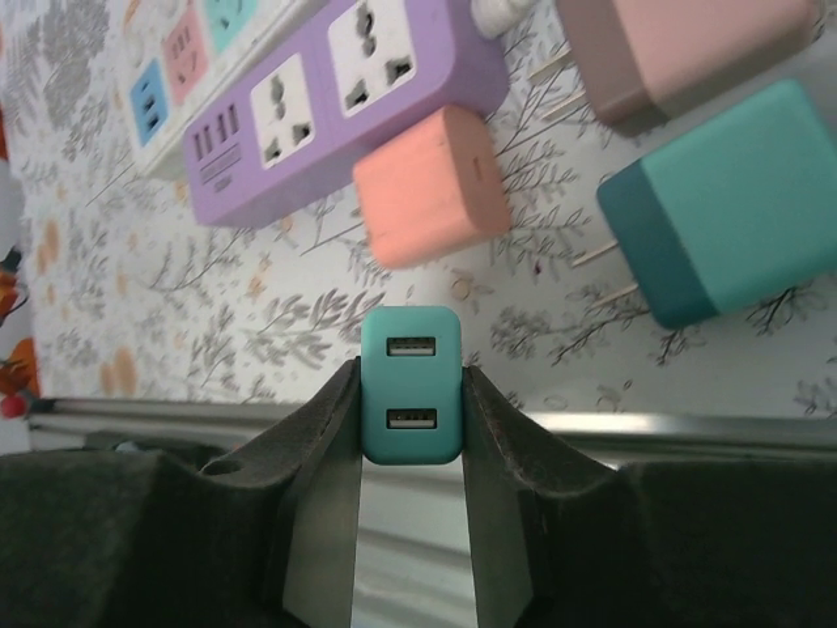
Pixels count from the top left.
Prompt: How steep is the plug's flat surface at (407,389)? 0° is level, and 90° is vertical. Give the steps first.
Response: Normal (right, down, forward): (0.09, -0.12, -0.99)
Up: (-0.64, 0.09, -0.77)
Result: 46 degrees

